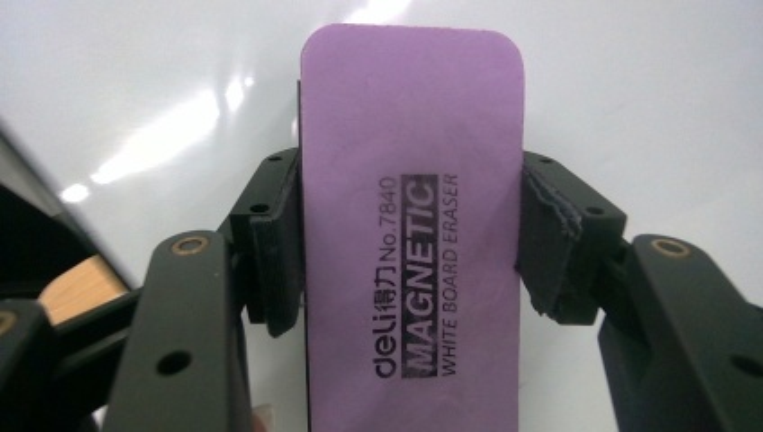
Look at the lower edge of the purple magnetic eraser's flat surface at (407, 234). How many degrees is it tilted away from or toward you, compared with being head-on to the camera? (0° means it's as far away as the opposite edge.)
7° away
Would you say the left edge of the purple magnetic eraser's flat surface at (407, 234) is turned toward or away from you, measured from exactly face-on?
Toward
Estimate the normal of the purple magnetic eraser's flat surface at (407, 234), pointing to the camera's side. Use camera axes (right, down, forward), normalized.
x=0.10, y=0.07, z=-0.99
